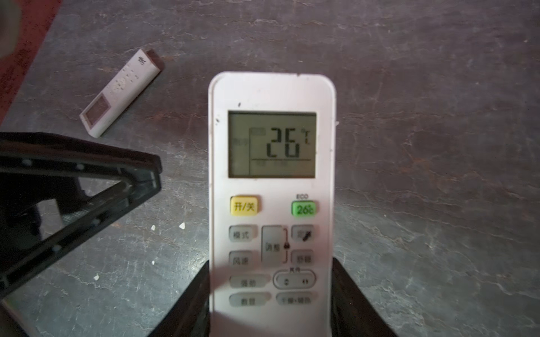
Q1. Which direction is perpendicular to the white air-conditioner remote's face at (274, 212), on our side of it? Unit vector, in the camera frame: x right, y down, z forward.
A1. (0.07, 0.05, -1.00)

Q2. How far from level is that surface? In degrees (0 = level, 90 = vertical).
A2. 21 degrees

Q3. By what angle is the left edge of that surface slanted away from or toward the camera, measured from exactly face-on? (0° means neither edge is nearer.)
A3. 6 degrees toward the camera

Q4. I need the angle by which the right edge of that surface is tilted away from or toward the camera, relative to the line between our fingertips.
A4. 3 degrees away from the camera

